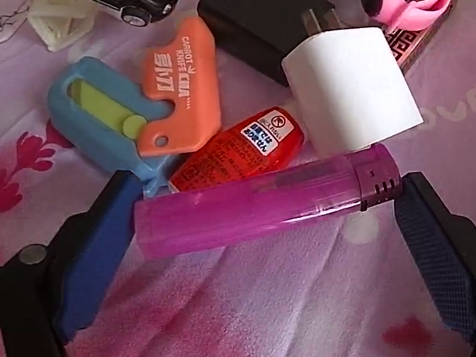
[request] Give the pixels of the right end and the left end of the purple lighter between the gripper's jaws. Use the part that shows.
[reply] [398, 166] and [133, 233]
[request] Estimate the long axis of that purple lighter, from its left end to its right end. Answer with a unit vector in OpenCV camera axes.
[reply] [0.97, -0.24, -0.03]
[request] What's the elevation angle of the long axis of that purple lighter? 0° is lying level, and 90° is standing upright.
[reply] 0°
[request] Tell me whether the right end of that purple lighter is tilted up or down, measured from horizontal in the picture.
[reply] up
